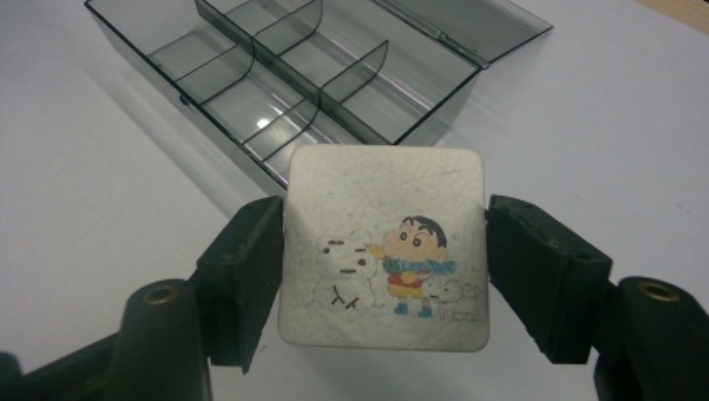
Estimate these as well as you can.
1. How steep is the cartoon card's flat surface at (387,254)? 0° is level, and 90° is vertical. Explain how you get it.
Normal (right, down, forward): (-0.05, -0.26, -0.96)
Up: (0.05, -0.45, -0.89)
Result: 13 degrees
